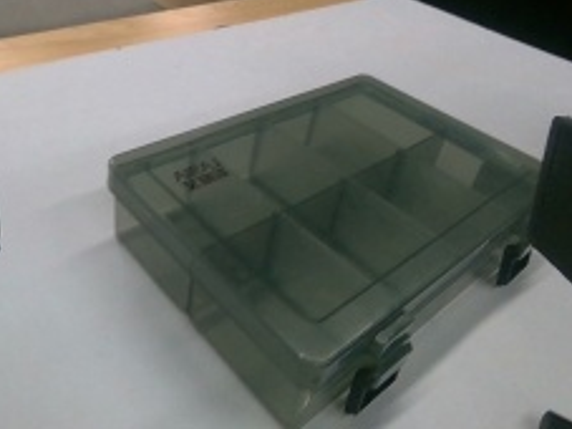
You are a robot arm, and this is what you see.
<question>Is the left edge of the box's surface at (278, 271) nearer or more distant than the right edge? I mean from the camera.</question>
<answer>Nearer.</answer>
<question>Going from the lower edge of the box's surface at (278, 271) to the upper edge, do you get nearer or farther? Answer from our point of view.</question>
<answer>Farther.</answer>
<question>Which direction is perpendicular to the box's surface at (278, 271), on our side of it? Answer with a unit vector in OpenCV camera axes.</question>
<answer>[0.18, -0.77, -0.61]</answer>
